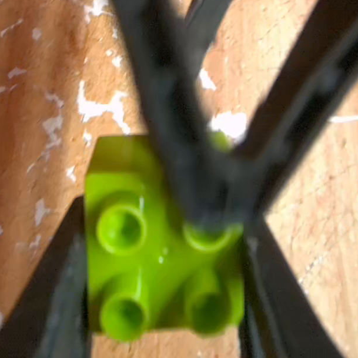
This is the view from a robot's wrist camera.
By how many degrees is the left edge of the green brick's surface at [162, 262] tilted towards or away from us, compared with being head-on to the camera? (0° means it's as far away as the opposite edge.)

2 degrees towards us.

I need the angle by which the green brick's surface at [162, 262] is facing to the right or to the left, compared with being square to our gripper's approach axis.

3 degrees to the right.

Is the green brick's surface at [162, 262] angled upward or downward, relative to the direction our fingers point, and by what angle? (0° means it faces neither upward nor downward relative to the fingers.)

29 degrees upward.

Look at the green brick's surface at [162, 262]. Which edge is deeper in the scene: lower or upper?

The lower edge.

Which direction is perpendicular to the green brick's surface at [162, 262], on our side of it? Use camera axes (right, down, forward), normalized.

[0.07, 0.36, -0.93]

